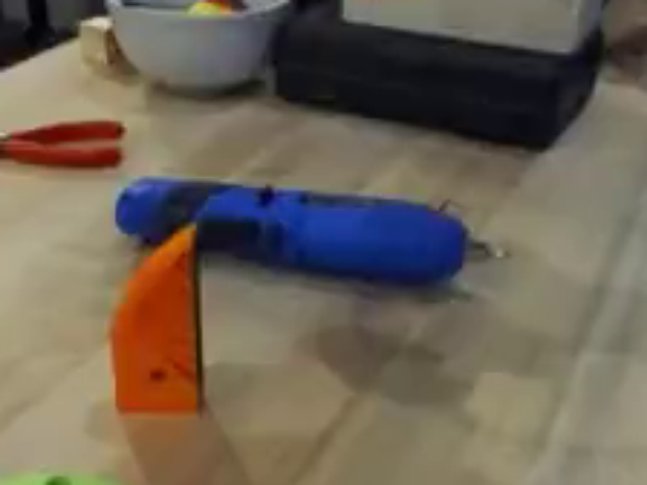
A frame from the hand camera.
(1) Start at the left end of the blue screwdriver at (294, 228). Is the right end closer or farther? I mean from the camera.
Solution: closer
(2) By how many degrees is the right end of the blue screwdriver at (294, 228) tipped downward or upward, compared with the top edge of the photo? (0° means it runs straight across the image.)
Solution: 10° down
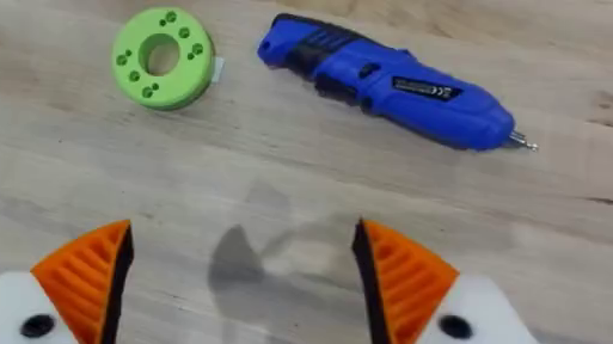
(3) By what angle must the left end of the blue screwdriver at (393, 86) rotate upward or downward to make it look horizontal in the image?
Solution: turn it 24° down
